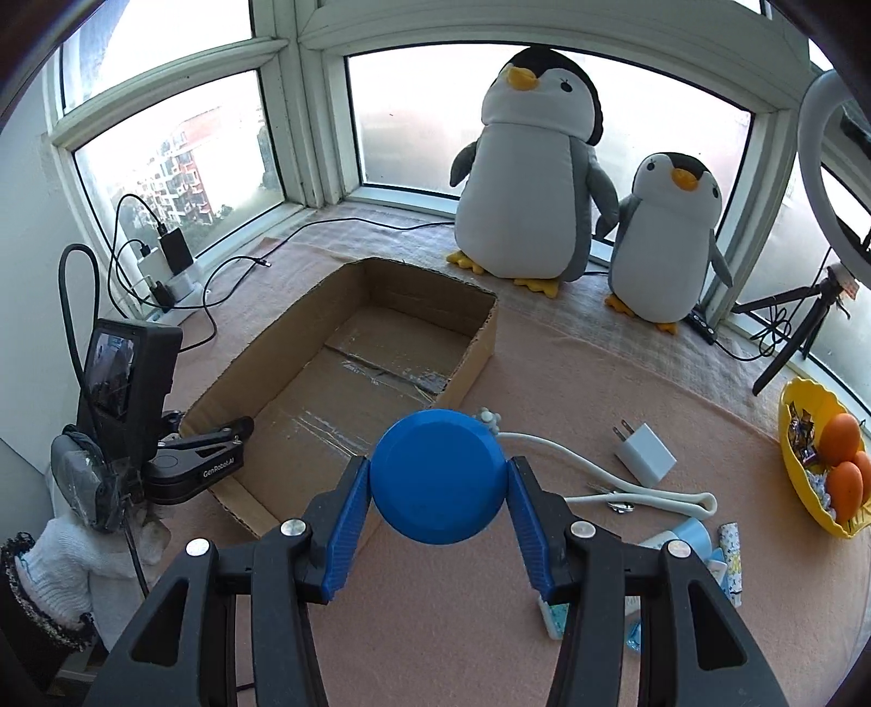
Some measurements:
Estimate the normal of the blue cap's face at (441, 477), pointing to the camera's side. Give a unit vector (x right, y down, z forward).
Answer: [0.00, -0.31, -0.95]
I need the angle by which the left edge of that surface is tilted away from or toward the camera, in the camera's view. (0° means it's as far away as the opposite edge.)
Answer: Toward by 1°.
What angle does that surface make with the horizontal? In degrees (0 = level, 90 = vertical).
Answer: 24°.
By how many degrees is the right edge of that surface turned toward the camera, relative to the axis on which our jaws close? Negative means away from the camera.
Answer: 0
